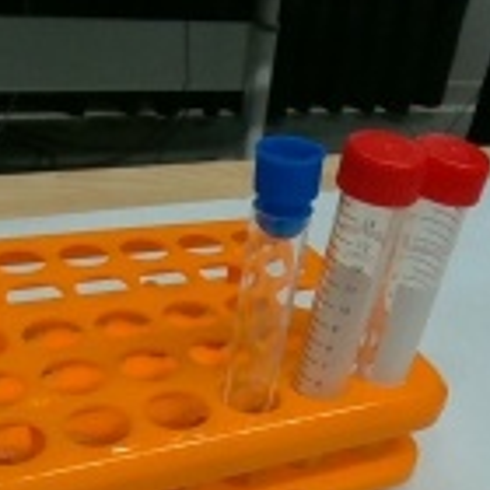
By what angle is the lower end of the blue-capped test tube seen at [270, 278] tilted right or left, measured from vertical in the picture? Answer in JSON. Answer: {"direction": "left", "degrees": 10}
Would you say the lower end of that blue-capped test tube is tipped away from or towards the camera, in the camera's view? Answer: Away
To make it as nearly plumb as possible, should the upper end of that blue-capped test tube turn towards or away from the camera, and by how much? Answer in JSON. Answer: {"turn": "away", "degrees": 4}
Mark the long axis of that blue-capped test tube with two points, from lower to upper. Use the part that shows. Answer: [247, 411] and [294, 137]
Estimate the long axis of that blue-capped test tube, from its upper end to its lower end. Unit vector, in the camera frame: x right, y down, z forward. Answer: [-0.12, 0.85, 0.52]
